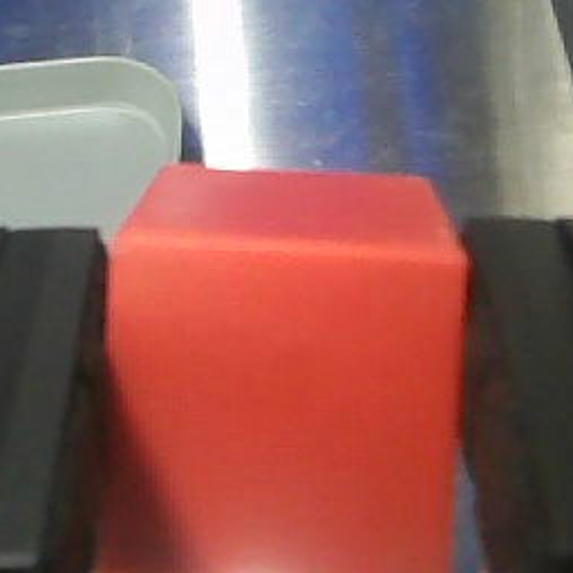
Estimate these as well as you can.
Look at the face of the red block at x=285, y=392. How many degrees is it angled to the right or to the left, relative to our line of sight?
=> 2 degrees right.
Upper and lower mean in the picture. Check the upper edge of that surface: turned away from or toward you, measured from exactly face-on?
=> Toward.
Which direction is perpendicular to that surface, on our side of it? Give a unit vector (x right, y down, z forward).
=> [0.03, 0.37, -0.93]
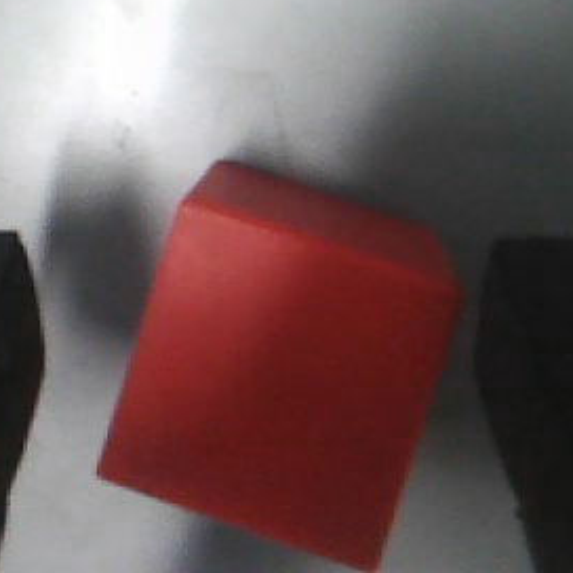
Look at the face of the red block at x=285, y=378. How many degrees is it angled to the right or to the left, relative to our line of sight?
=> 3 degrees left.
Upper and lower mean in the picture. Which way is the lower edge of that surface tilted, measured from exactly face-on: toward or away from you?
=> Away.
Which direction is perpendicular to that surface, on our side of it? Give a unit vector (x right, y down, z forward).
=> [-0.05, 0.21, -0.98]
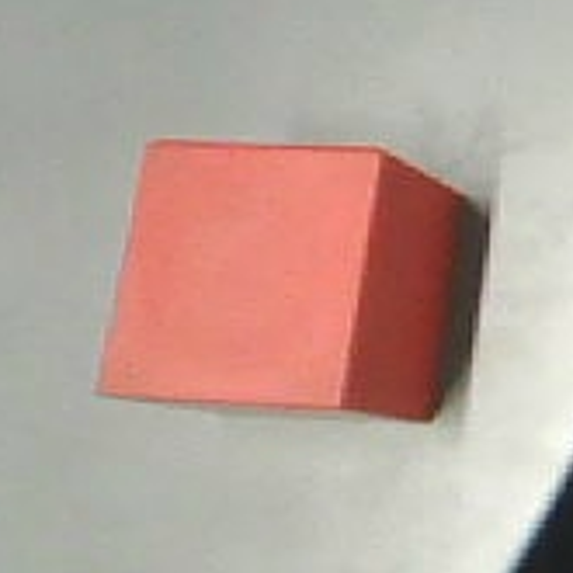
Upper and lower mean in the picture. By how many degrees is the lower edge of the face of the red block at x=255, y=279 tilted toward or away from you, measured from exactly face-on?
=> 9 degrees toward.
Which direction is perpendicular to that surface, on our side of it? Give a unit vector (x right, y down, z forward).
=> [-0.38, -0.15, -0.91]
